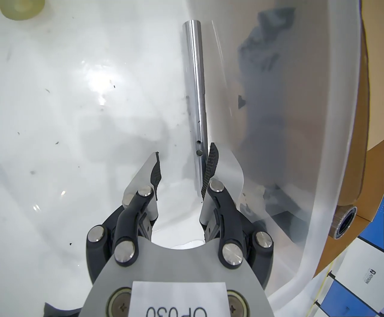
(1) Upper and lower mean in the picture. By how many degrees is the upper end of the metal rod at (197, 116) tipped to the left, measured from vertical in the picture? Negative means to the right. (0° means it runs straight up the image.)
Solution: 4
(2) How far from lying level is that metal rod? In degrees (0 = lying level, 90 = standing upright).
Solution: 0 degrees
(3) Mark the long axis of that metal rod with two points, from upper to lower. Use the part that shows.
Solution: (189, 20) and (202, 192)
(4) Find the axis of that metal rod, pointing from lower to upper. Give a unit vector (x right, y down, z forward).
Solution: [-0.07, -0.94, -0.33]
